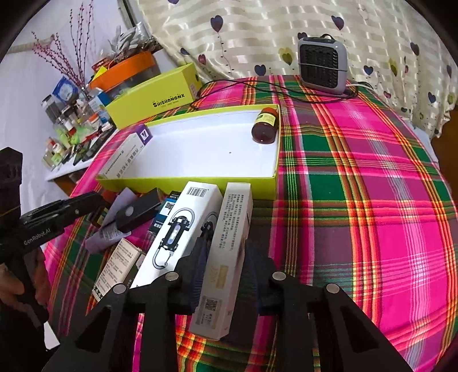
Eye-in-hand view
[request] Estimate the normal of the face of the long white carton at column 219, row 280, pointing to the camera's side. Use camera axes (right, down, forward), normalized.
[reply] x=-0.20, y=-0.64, z=-0.74
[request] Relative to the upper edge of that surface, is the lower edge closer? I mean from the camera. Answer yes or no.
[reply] Yes.
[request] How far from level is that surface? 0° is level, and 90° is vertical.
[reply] 2°.
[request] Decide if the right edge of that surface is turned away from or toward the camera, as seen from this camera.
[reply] Toward the camera.
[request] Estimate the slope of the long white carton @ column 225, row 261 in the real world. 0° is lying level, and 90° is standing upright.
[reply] 2°.
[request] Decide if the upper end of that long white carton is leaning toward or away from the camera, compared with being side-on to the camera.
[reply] Away from the camera.
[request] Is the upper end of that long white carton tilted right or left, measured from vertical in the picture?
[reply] Right.
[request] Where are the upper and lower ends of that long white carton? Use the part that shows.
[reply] column 241, row 182 and column 208, row 338
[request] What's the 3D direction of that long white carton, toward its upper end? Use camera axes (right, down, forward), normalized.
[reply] x=0.19, y=-0.75, z=0.64
